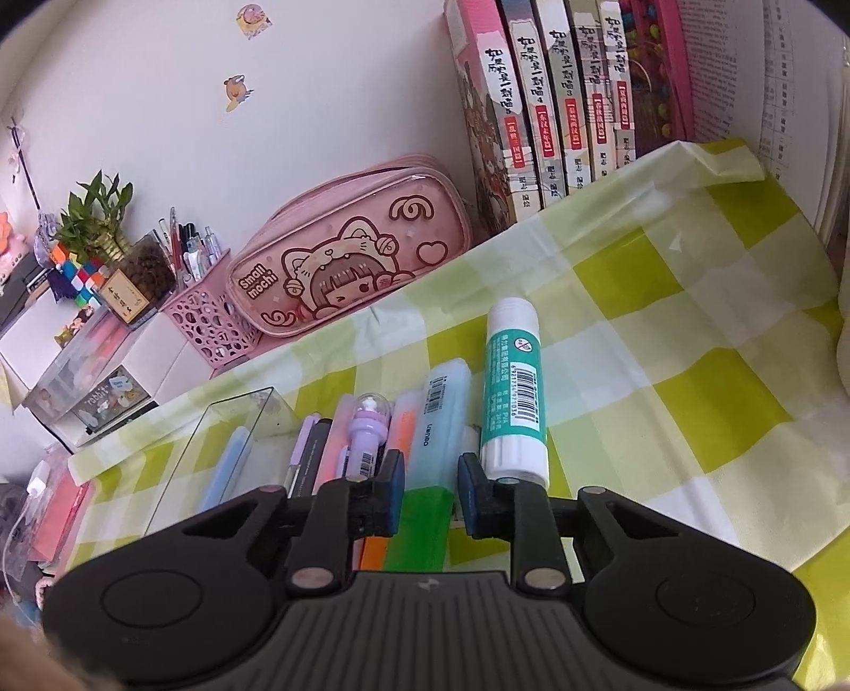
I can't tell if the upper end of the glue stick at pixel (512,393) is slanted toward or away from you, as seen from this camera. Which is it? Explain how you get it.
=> Ends: upper (507,298); lower (513,489)
Axis, lower to upper (right, down, forward): (0.12, -0.66, 0.74)
Result: away
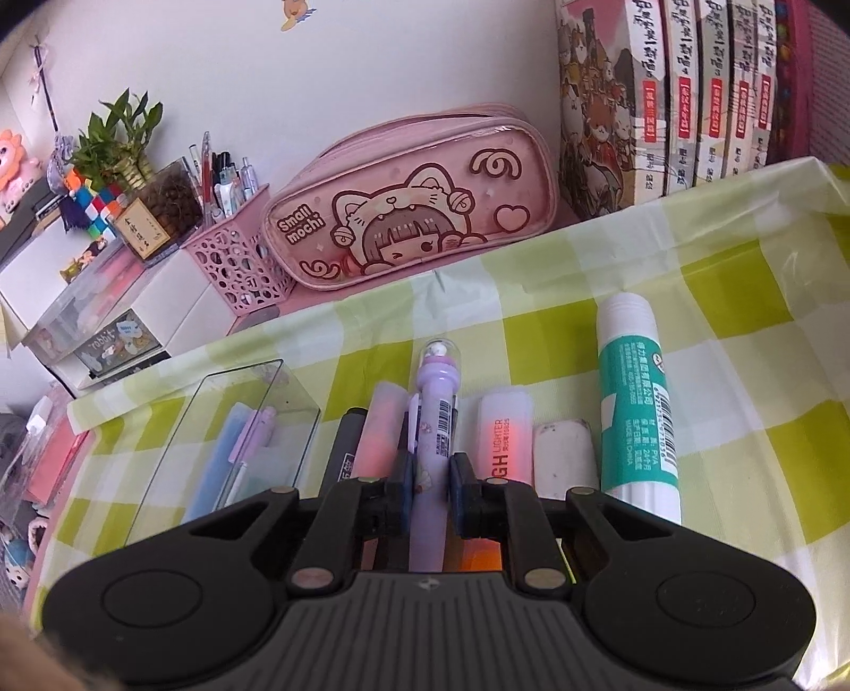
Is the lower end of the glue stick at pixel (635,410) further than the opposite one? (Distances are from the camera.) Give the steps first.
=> Ends: lower (638,528); upper (620,293)
Axis, upper to lower (right, down, forward): (-0.25, 0.72, -0.65)
Result: no
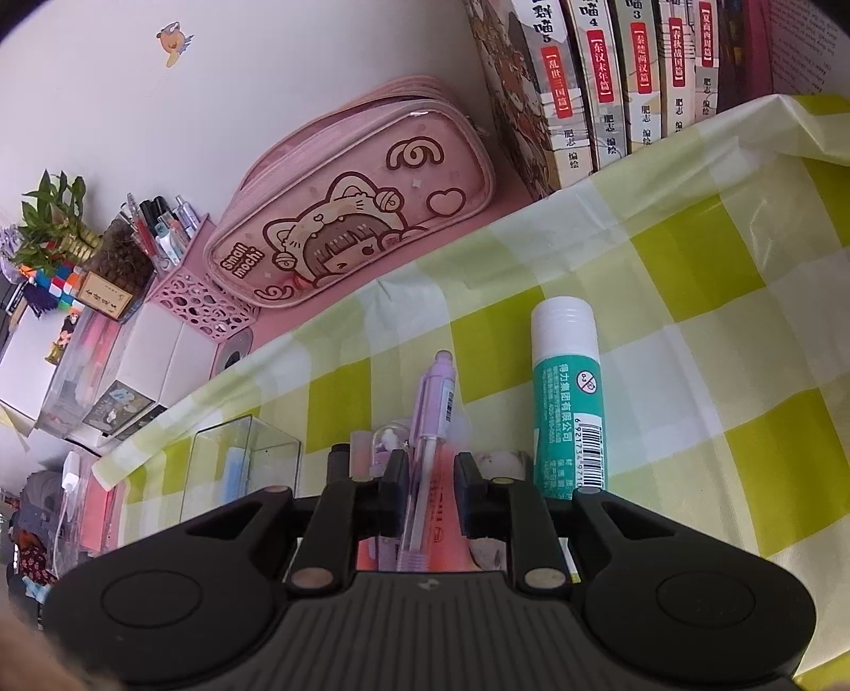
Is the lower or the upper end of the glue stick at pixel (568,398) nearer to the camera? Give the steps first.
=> Ends: upper (560,296); lower (570,499)
Axis, lower to upper (right, down, forward): (0.10, -0.86, 0.51)
Result: lower
